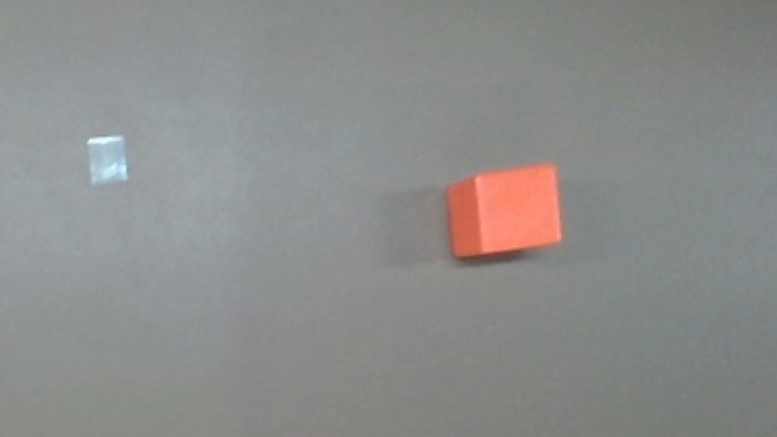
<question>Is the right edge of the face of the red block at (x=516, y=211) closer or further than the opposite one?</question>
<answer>further</answer>
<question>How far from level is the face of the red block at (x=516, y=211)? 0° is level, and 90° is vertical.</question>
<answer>3°</answer>
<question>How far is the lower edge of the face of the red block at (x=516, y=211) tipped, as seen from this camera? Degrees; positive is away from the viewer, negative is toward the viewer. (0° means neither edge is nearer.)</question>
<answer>-5</answer>
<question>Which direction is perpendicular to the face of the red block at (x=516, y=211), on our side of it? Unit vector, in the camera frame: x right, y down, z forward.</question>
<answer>(0.25, -0.08, -0.96)</answer>
